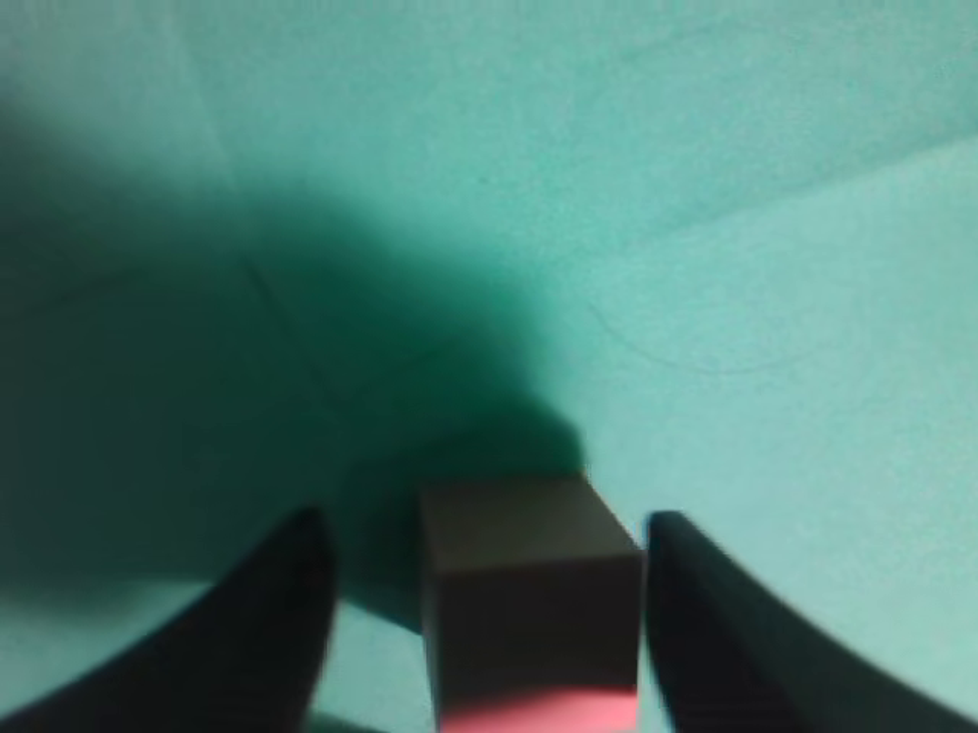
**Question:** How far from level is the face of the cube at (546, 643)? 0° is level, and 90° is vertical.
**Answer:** 2 degrees

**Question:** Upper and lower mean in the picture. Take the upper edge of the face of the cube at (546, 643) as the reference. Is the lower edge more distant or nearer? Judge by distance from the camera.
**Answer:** More distant

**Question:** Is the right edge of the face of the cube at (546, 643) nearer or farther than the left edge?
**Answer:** Farther

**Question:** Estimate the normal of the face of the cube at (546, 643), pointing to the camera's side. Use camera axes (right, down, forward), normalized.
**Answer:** (0.16, 0.20, -0.97)

